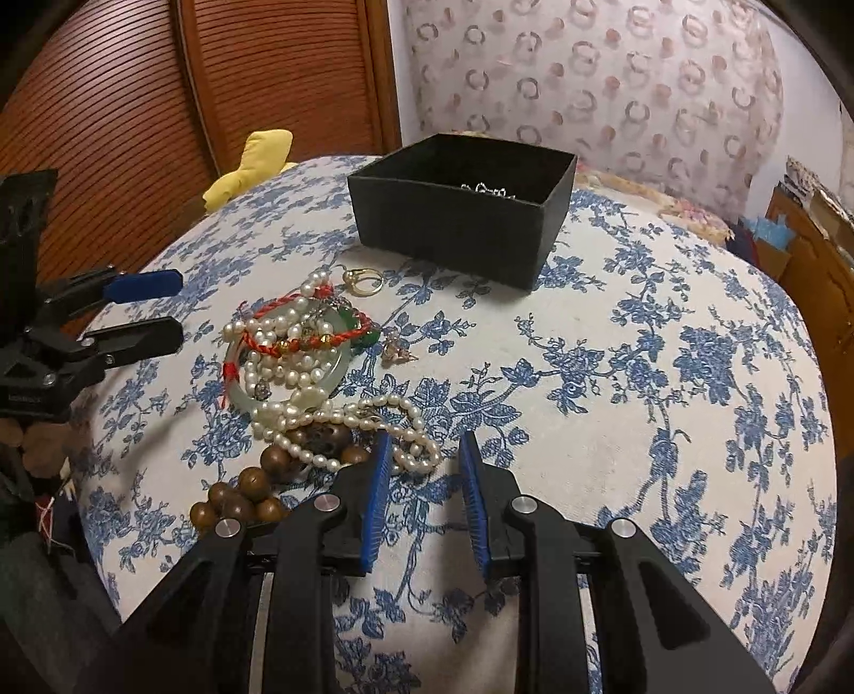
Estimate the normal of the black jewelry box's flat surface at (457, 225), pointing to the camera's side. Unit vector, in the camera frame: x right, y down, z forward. (-0.49, 0.70, -0.52)
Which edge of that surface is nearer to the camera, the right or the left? the right edge
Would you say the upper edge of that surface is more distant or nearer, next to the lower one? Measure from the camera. nearer
